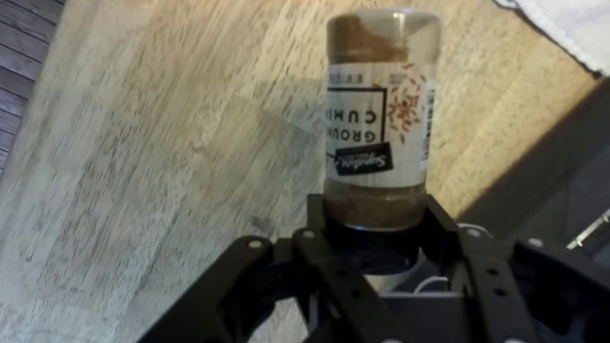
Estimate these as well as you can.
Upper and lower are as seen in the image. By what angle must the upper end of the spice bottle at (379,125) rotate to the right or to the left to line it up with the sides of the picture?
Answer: turn it 4 deg to the left
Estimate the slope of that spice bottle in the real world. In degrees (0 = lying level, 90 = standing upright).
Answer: 8 deg
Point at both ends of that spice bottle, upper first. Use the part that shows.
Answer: (387,9) and (372,230)
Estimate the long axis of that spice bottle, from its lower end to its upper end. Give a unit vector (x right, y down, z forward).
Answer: [0.02, -0.97, -0.23]
